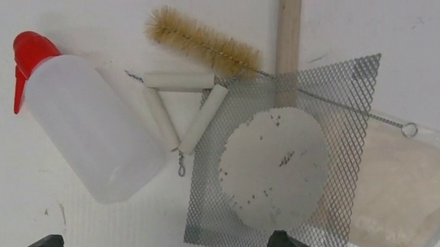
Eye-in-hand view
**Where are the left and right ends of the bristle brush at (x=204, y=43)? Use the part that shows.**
(x=148, y=18) and (x=258, y=69)

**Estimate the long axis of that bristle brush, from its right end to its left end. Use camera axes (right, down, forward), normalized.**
[-0.86, -0.46, 0.21]

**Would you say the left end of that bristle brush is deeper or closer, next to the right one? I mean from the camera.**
deeper

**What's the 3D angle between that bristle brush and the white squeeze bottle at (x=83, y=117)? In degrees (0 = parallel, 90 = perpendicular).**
17 deg

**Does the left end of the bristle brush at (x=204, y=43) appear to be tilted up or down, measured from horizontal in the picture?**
up

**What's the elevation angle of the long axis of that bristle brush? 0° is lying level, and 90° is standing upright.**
0 deg

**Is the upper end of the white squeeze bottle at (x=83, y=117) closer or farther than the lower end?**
farther

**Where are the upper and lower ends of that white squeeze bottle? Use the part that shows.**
(x=14, y=37) and (x=143, y=186)

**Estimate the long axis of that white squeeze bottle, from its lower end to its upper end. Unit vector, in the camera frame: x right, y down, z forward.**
[-0.68, -0.67, 0.30]

